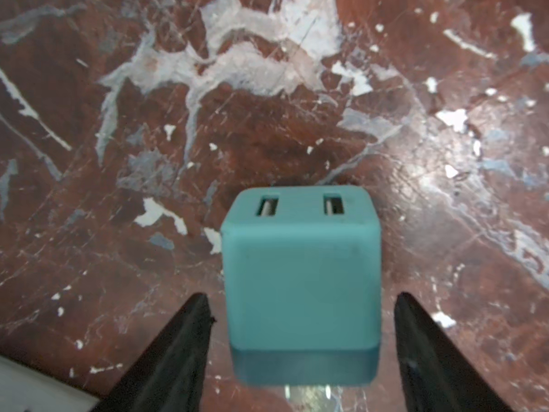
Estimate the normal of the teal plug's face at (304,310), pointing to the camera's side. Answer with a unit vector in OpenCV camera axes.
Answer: [-0.10, 0.37, -0.92]
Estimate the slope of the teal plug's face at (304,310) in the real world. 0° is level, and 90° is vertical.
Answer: 6 degrees
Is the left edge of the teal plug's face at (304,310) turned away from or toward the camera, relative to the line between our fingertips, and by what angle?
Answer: away by 2 degrees
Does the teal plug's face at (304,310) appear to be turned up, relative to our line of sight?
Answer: no
